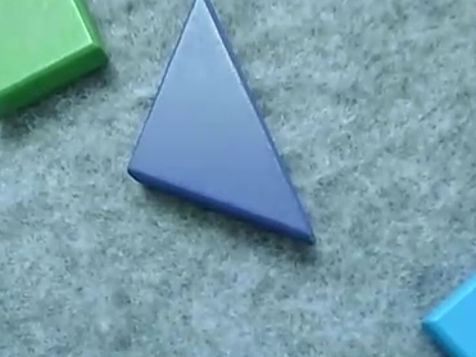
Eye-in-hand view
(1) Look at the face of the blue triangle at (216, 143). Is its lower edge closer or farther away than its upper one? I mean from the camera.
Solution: closer
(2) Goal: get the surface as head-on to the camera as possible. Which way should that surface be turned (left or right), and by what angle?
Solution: turn it right by 13 deg
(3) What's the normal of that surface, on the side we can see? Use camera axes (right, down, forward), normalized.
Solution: (-0.17, -0.31, -0.94)
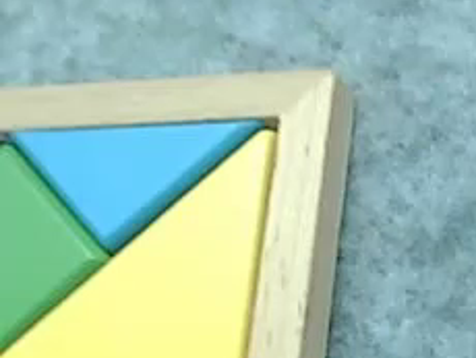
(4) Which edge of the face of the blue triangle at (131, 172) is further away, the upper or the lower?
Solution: the upper edge
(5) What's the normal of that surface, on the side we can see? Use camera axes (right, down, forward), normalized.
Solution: (-0.46, -0.50, -0.73)
